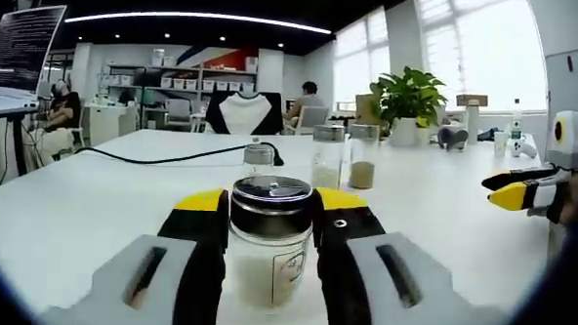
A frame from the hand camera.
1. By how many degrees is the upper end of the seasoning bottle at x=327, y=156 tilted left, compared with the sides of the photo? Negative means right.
-6
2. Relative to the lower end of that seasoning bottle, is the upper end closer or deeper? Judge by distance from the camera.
closer
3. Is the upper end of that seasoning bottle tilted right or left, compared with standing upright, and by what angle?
0°
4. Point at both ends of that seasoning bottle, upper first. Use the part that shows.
x=330, y=125 and x=324, y=187
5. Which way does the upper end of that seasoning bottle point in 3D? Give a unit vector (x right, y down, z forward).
x=0.06, y=-0.96, z=-0.25
